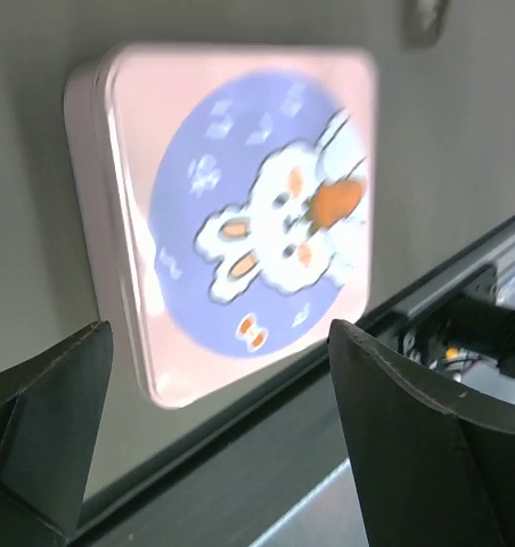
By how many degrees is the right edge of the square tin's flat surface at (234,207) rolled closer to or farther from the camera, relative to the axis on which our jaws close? Farther from the camera by 35 degrees.
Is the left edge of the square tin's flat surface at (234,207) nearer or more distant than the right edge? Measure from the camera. Nearer.
